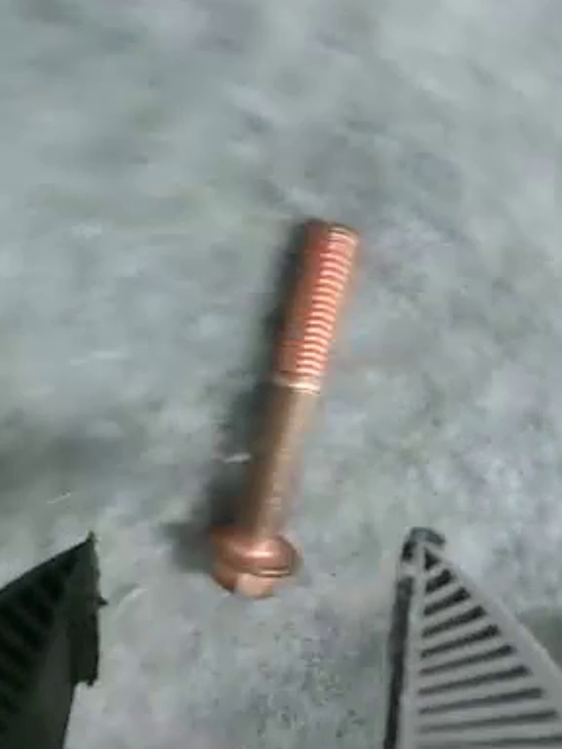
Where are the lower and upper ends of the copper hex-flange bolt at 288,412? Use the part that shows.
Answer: 238,593 and 339,224
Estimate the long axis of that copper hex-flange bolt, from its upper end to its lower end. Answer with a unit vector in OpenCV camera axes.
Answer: x=-0.23, y=0.92, z=0.32
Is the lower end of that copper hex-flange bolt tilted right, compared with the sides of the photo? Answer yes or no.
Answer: no
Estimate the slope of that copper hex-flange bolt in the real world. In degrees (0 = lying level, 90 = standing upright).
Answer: 1 deg
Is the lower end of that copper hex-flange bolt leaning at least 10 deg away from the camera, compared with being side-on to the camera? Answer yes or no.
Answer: yes
